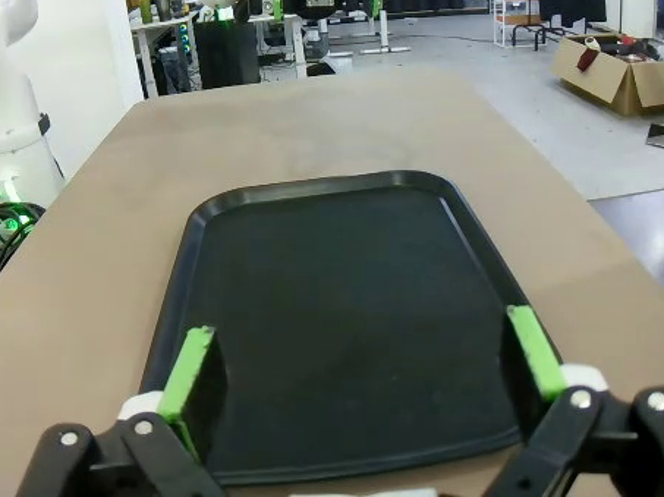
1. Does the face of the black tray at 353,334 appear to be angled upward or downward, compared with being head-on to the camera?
upward
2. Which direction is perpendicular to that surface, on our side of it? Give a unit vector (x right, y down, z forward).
x=-0.08, y=-0.82, z=-0.56
